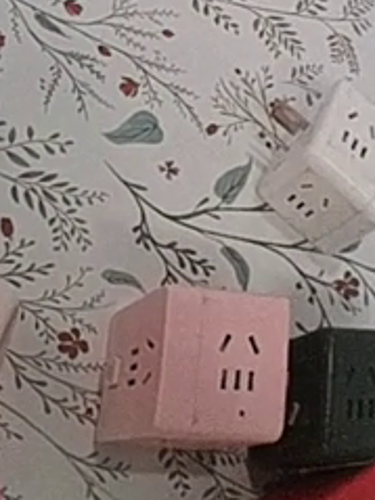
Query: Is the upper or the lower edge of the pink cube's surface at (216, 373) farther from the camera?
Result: upper
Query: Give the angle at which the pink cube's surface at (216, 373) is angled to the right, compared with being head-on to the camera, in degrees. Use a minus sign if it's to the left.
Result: 30
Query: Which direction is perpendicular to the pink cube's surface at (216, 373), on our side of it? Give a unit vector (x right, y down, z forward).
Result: [0.45, -0.29, -0.85]
